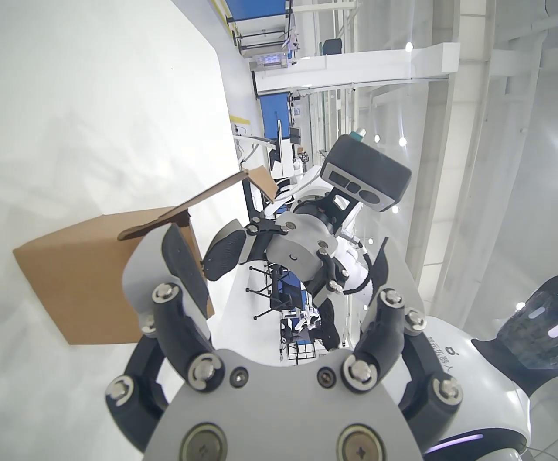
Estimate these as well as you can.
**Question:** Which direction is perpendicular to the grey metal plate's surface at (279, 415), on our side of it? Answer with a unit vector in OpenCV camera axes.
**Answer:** (-0.01, -0.78, -0.62)

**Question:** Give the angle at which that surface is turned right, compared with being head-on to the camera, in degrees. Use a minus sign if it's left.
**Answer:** -1

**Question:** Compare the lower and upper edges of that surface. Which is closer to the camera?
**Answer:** The lower edge

